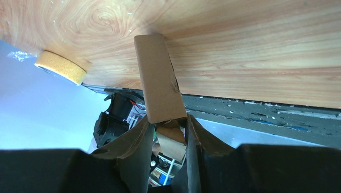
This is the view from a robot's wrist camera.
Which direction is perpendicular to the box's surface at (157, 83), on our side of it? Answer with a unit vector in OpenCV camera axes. (0.08, -0.38, -0.92)
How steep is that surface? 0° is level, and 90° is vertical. 83 deg.
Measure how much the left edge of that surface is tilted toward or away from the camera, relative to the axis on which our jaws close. Toward by 5 deg.
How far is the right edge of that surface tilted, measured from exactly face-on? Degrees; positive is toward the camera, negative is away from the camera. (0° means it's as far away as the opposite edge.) -1
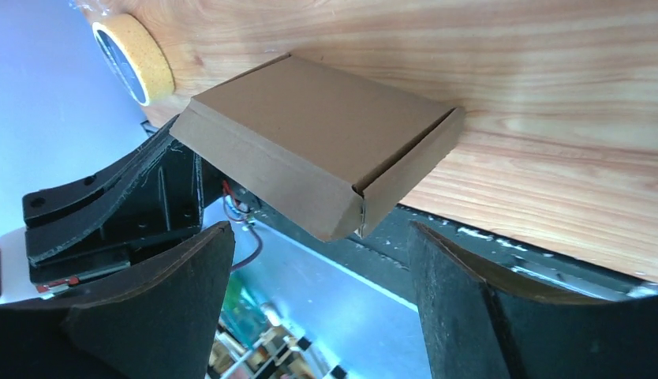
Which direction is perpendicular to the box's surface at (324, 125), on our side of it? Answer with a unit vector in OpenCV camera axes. (-0.03, -0.74, -0.68)
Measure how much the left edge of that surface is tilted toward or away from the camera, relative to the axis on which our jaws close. Away by 2 deg.
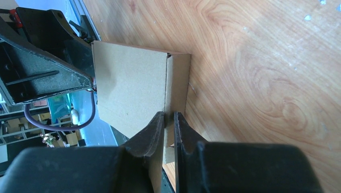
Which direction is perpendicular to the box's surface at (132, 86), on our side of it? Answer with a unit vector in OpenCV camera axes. (-0.67, 0.22, -0.71)
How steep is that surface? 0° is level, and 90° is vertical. 10 deg.
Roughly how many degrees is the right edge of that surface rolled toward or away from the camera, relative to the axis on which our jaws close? Toward by 42 deg.
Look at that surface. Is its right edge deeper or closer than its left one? Closer.
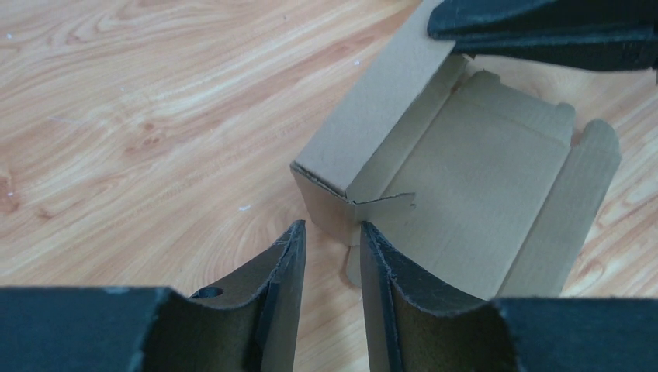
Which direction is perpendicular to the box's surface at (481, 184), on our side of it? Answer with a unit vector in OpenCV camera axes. (-0.01, -0.30, -0.95)
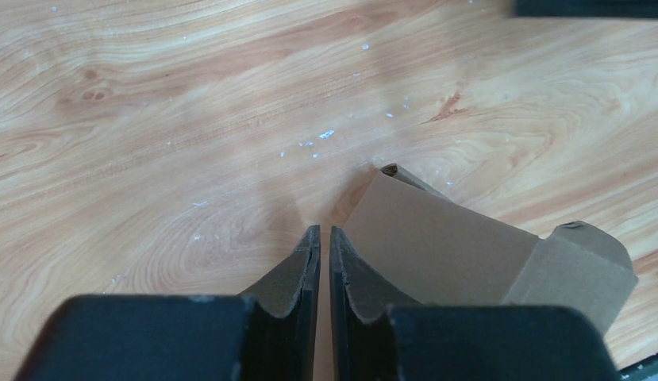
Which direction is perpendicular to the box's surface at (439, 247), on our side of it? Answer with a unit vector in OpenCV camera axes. (-0.70, -0.54, -0.46)
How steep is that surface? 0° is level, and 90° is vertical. 71 deg.
